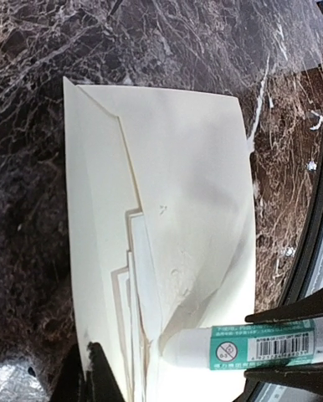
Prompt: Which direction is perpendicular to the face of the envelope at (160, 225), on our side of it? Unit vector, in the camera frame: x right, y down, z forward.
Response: x=0.63, y=-0.02, z=-0.77

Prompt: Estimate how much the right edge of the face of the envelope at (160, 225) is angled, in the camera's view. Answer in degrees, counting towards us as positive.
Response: -39

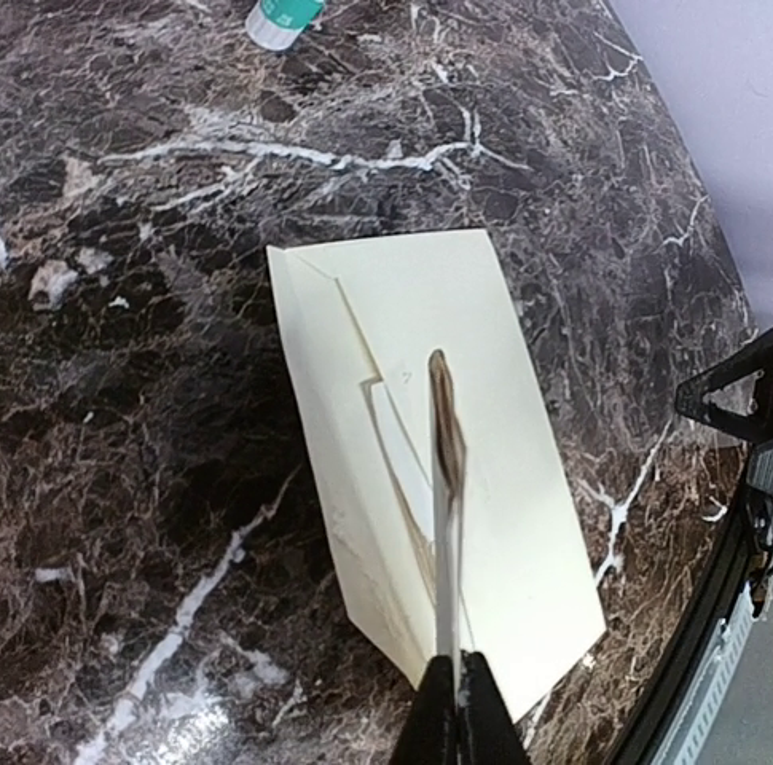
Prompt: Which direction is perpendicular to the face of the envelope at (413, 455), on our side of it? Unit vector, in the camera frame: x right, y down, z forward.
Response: x=0.57, y=-0.18, z=-0.80

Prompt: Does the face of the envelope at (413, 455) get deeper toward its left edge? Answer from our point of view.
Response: Nope.

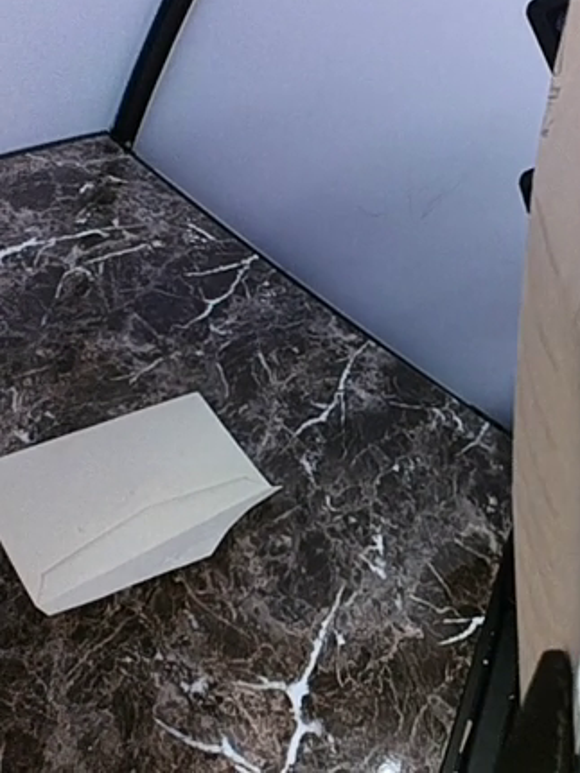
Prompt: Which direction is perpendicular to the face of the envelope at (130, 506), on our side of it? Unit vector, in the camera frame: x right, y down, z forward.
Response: x=0.35, y=-0.68, z=-0.64

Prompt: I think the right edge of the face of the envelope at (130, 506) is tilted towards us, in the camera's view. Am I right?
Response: Nope.

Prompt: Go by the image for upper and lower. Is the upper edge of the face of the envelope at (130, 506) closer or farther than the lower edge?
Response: Farther.

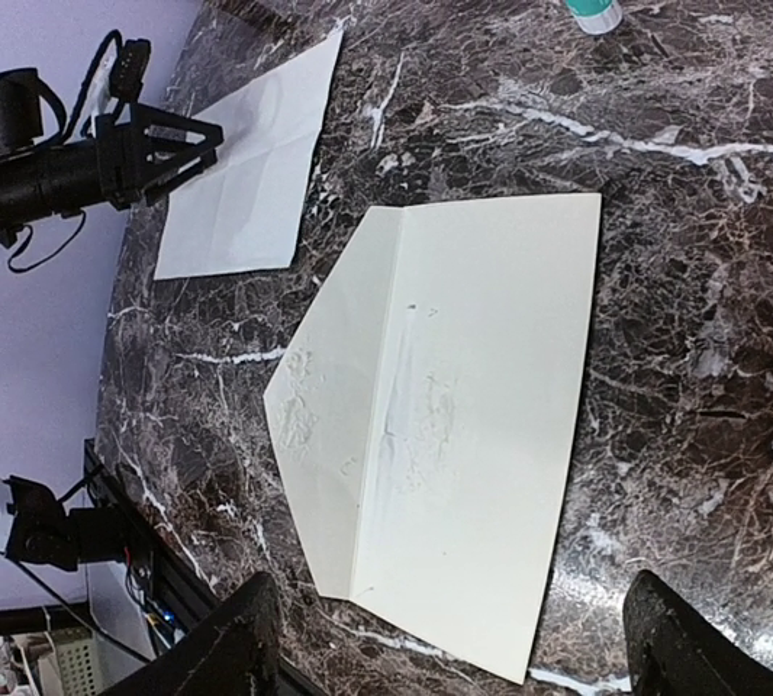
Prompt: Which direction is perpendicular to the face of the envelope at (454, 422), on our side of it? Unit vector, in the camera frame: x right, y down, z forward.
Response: x=-0.66, y=-0.11, z=-0.74

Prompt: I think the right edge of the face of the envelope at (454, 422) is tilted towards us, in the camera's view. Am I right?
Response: Yep.

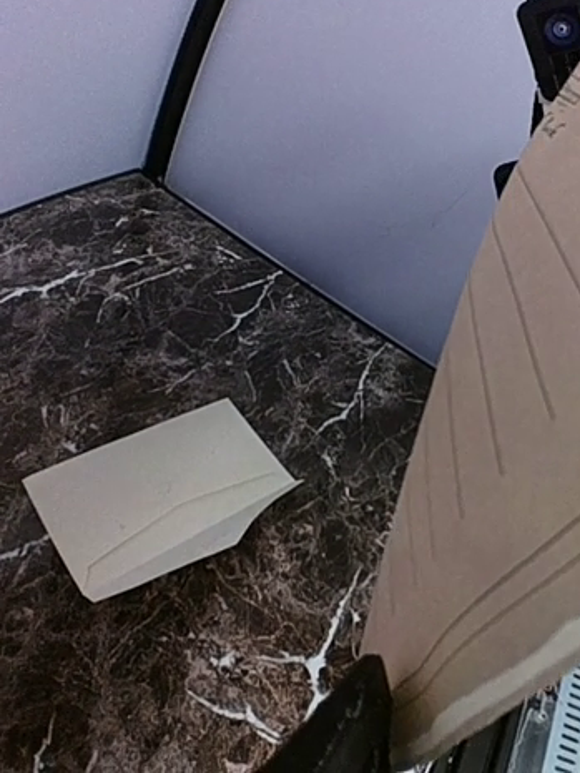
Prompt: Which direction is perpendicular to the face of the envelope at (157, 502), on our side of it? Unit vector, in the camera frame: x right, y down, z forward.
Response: x=0.27, y=-0.69, z=-0.67

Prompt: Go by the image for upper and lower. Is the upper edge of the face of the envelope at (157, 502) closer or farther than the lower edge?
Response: Farther.

